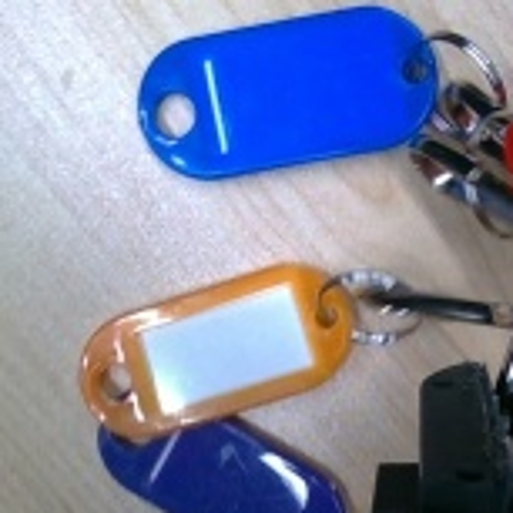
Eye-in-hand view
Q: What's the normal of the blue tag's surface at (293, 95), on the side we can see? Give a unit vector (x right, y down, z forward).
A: x=-0.19, y=0.00, z=-0.98
